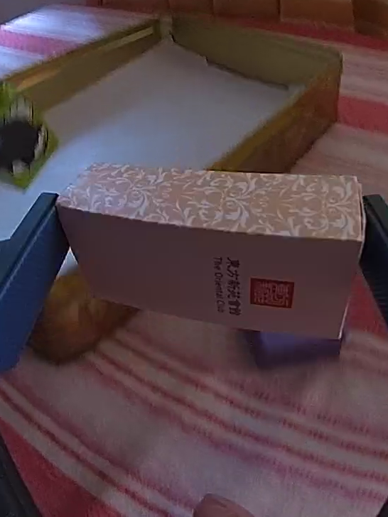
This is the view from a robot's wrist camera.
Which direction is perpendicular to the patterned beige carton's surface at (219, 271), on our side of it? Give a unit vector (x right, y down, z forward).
x=-0.26, y=0.69, z=-0.68
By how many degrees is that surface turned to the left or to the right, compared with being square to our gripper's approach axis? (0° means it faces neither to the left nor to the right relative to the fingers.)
14° to the left
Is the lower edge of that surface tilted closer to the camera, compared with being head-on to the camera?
No
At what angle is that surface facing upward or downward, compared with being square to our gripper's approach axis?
7° downward
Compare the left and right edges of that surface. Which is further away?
The left edge
